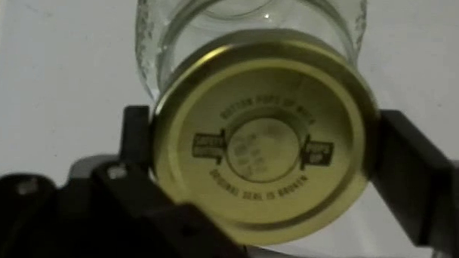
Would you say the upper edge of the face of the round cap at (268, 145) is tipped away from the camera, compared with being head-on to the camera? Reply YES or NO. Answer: NO
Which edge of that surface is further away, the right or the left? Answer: right
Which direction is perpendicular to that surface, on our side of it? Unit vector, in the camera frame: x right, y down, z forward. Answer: (0.13, 0.41, -0.90)
